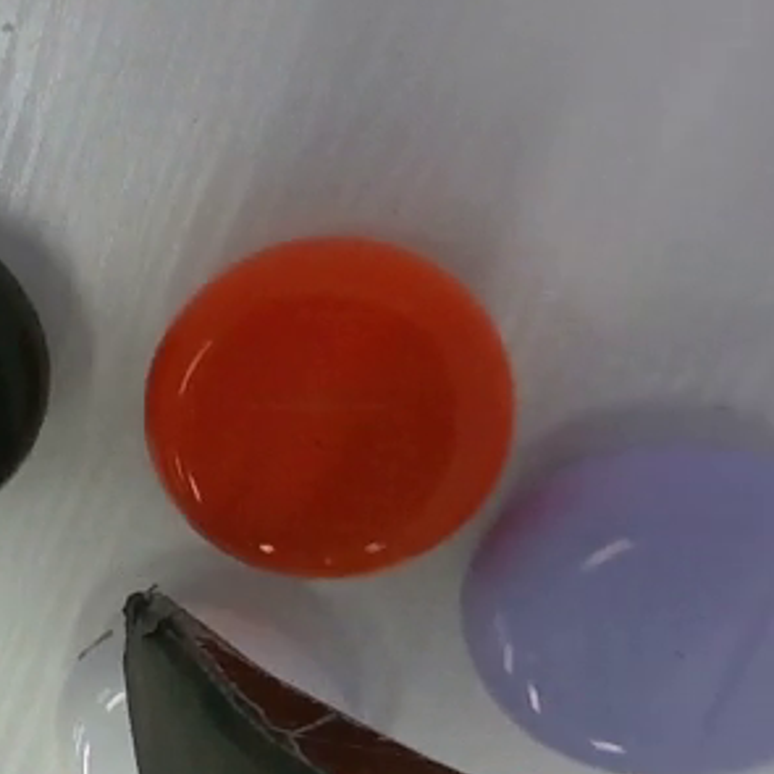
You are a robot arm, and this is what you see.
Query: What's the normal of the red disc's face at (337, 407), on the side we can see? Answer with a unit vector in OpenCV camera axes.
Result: [0.05, 0.25, -0.97]
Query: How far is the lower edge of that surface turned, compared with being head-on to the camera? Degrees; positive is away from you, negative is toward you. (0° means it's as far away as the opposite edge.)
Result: 16
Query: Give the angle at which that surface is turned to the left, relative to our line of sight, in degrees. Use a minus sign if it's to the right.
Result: -1
